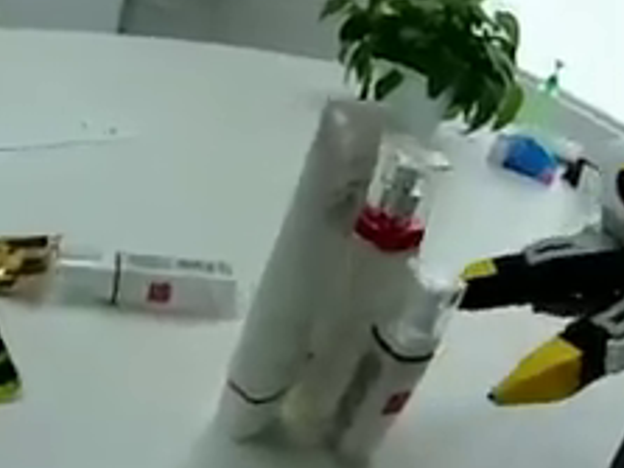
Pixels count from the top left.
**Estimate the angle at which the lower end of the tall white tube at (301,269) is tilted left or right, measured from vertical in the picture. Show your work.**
Ends: lower (233,437); upper (364,100)
Result: 21° left

